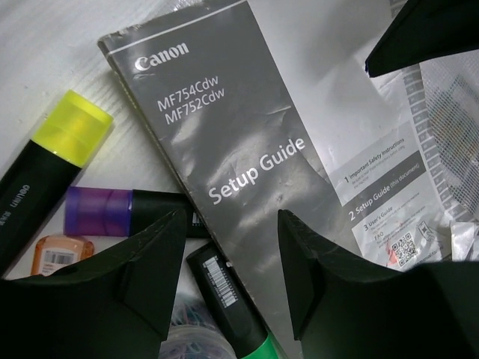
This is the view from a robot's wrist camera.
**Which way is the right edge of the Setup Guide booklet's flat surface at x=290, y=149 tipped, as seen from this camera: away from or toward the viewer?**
away

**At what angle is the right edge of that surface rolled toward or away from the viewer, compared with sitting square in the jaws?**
21 degrees away

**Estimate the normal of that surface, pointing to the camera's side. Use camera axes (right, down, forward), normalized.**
x=0.35, y=0.06, z=-0.94

